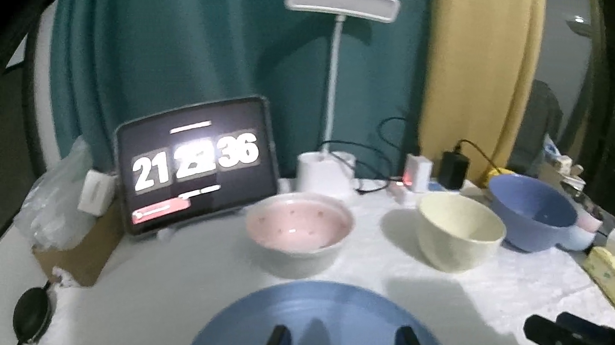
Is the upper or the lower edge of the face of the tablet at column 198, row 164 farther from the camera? Upper.
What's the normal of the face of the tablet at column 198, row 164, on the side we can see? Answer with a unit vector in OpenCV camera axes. x=0.38, y=-0.16, z=-0.91
